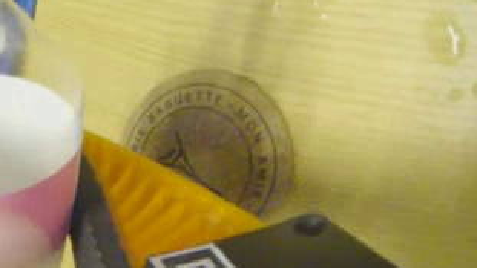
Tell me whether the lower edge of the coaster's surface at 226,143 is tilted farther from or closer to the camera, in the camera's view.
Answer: farther
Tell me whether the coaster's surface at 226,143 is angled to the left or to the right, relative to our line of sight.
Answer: left
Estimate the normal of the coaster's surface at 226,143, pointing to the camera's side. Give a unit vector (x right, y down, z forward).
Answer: [-0.52, 0.11, -0.85]
